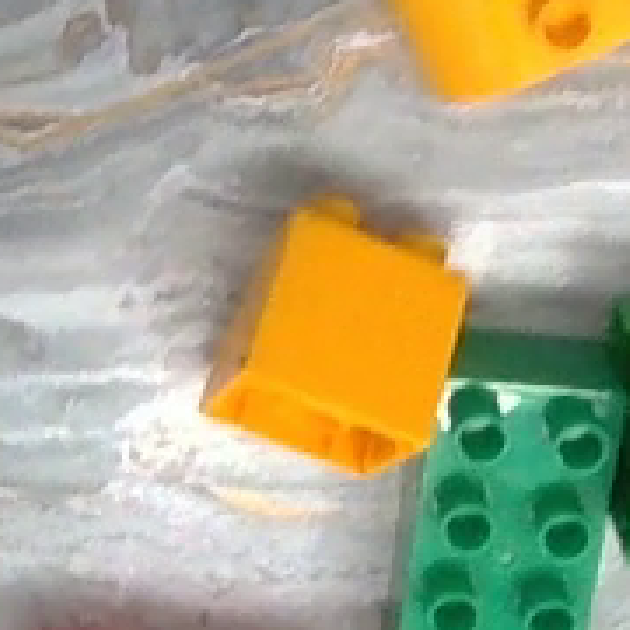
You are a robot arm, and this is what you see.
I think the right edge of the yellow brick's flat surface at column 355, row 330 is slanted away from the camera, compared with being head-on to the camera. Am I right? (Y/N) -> Y
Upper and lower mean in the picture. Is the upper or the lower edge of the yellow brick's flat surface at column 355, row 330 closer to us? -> the lower edge
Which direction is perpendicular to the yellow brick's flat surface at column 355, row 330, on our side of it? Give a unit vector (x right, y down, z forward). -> (0.23, -0.22, -0.95)
